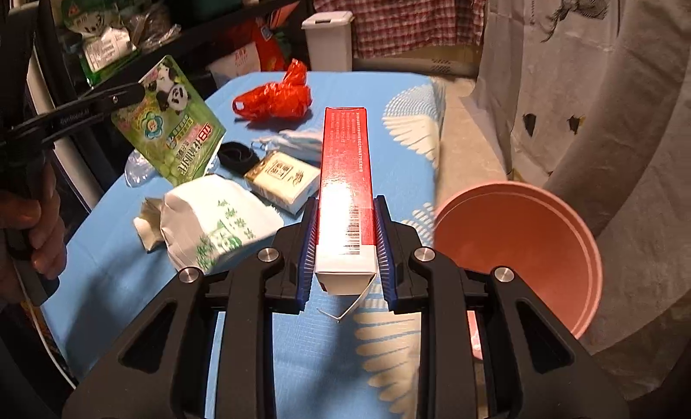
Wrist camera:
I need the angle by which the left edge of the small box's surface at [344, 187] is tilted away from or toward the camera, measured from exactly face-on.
away from the camera by 1 degree

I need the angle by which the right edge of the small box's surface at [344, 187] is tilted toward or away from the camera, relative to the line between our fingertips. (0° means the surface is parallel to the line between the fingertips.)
toward the camera by 1 degree

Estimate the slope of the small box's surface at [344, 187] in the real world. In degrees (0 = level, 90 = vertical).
11 degrees

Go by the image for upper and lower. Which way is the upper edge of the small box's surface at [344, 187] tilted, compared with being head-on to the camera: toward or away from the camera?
away from the camera

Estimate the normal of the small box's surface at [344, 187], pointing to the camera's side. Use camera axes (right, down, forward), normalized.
(-0.01, -0.47, -0.88)

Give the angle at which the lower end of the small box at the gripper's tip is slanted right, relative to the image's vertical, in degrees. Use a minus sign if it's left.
1

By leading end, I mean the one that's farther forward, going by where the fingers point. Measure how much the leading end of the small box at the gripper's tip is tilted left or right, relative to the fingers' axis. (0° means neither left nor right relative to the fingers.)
left by 1 degree

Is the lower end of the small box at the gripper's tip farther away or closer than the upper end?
closer

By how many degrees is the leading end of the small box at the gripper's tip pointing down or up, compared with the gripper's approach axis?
up by 33 degrees

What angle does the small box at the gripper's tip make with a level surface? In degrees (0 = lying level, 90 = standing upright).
11 degrees

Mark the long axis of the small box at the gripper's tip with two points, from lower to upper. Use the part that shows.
[348, 294] and [344, 107]

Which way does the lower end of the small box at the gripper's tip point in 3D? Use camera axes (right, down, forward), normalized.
(0.02, 0.88, -0.47)

